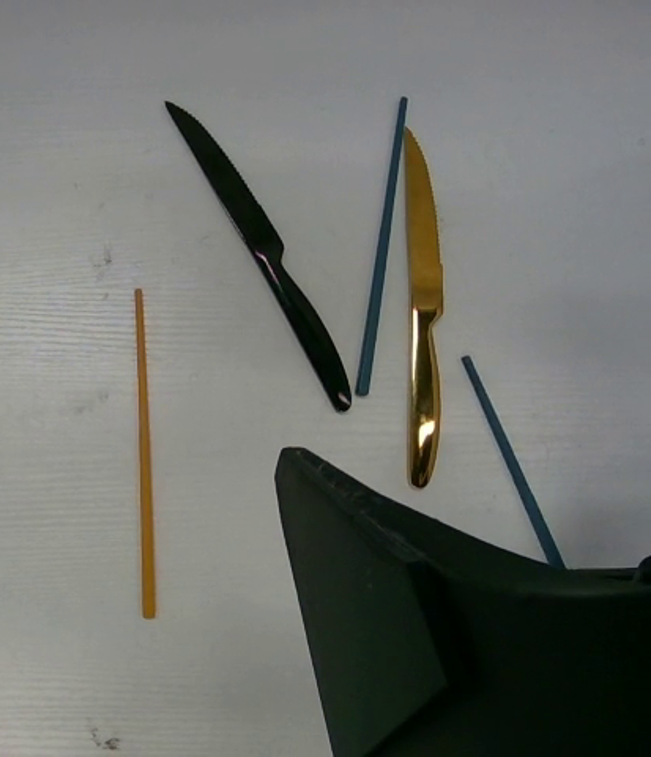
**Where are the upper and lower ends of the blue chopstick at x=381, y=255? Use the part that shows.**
x=403, y=98 and x=361, y=396

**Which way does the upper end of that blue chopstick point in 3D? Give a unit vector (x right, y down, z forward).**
x=0.14, y=-0.97, z=0.19

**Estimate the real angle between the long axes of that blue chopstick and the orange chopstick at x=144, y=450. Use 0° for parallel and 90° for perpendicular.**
13°

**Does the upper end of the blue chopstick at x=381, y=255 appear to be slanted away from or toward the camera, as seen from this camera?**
Away

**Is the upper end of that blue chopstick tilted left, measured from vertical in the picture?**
No

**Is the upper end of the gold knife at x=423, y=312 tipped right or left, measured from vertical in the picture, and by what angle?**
1° left

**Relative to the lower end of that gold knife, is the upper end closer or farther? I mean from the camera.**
Farther

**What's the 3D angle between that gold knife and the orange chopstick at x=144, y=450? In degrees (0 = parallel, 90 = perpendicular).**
4°

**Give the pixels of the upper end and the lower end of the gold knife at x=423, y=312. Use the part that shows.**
x=419, y=127 and x=426, y=488

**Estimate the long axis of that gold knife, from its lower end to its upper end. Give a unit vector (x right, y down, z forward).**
x=0.00, y=-0.99, z=0.14

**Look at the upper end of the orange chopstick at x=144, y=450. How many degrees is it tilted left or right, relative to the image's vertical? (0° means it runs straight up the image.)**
2° left

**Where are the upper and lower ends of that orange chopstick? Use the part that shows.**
x=139, y=289 and x=150, y=619

